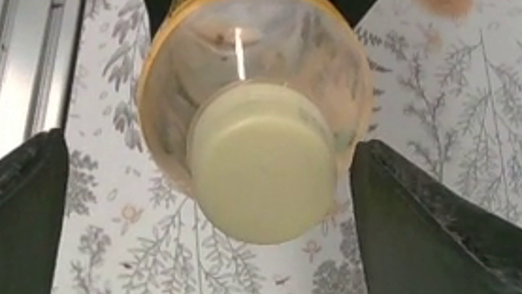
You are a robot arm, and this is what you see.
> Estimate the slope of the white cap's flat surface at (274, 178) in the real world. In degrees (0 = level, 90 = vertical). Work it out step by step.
Normal (right, down, forward): [0.06, 0.41, -0.91]
Up: [0.22, -0.33, -0.92]
Result: 45°
